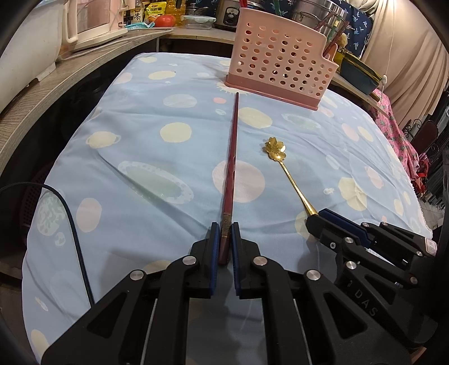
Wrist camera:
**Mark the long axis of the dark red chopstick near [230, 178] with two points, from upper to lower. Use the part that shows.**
[236, 92] and [222, 265]

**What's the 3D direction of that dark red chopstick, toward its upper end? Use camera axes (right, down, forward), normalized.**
(0.09, -0.81, 0.57)

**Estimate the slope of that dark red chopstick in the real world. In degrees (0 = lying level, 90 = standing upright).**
0°

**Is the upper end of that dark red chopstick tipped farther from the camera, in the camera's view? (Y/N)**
Y

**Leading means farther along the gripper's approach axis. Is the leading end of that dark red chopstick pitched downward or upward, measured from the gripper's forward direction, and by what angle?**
upward by 39°

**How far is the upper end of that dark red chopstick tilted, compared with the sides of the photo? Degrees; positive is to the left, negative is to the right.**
-5

